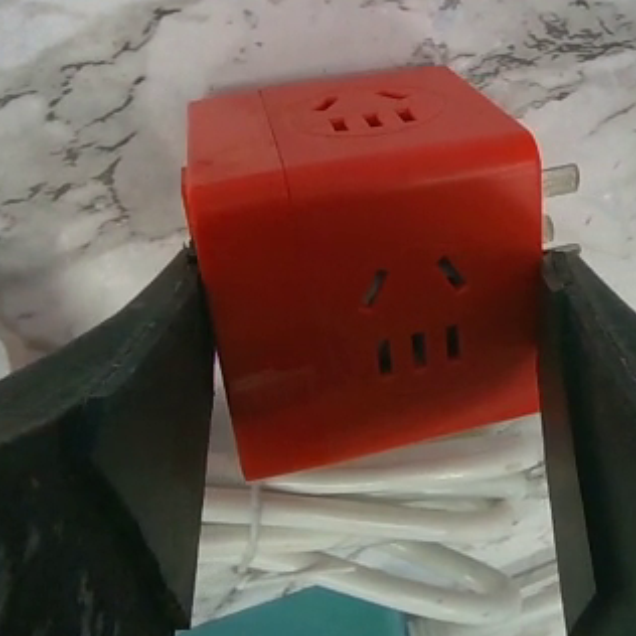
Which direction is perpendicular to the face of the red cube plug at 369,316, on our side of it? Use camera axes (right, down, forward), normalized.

[0.12, 0.49, -0.86]

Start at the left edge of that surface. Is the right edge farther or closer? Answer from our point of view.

Farther.

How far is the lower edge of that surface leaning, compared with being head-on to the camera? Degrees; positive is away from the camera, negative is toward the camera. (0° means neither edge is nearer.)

30

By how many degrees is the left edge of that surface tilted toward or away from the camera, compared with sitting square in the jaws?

Toward by 14°.

